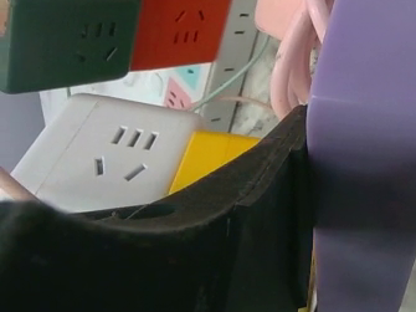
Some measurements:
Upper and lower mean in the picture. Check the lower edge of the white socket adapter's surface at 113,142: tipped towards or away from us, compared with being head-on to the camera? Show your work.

Normal (right, down, forward): [-0.13, -0.49, -0.86]
Result: towards us

